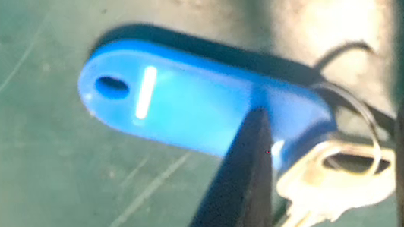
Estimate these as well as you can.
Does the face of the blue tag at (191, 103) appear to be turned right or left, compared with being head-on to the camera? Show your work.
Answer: Normal (right, down, forward): [-0.22, 0.74, -0.63]
Result: Left.
